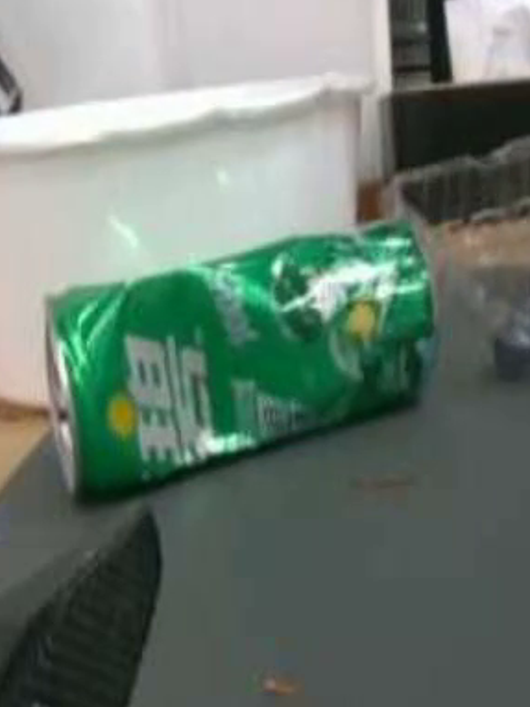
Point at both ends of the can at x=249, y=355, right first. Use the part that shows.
x=435, y=301 and x=48, y=413

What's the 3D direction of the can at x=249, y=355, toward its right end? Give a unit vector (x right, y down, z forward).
x=0.95, y=-0.22, z=0.23

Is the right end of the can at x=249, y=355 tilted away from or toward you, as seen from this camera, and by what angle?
Away by 13 degrees

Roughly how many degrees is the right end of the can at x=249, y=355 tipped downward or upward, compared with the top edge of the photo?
Up by 16 degrees

